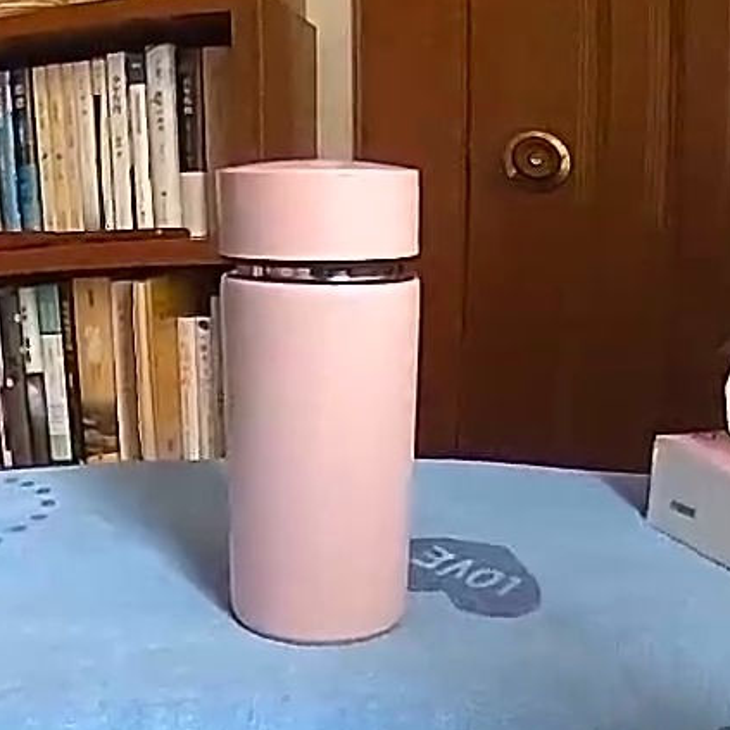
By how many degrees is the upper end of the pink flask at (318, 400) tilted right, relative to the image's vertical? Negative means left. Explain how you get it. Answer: Ends: upper (325, 162); lower (308, 642)
Result: 2
